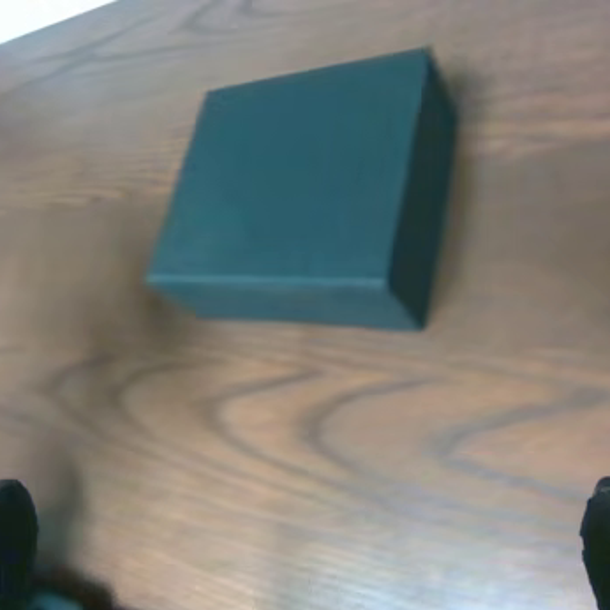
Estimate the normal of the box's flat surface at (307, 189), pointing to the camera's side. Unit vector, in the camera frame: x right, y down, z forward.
x=-0.47, y=-0.36, z=-0.81
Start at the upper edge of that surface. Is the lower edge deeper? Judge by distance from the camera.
No.
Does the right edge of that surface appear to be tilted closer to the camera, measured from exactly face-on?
Yes.
